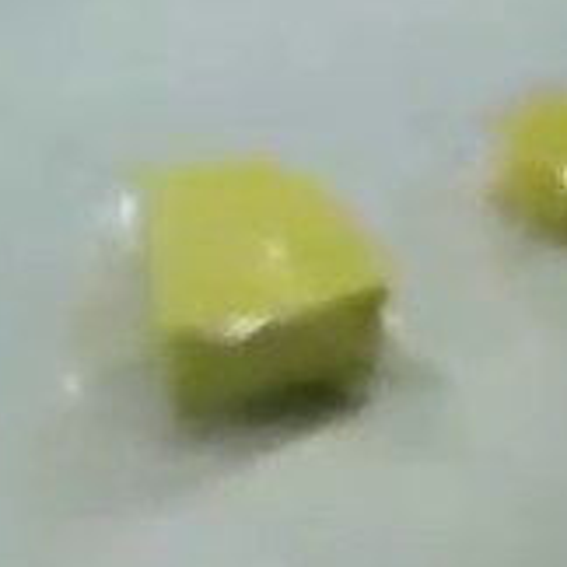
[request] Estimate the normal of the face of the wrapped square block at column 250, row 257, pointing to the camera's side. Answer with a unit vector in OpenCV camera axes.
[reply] [0.08, -0.73, -0.67]
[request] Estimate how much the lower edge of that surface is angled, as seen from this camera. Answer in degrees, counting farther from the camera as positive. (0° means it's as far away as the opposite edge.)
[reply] -49
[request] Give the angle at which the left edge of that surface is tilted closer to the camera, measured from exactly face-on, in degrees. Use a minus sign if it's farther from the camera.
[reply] 5
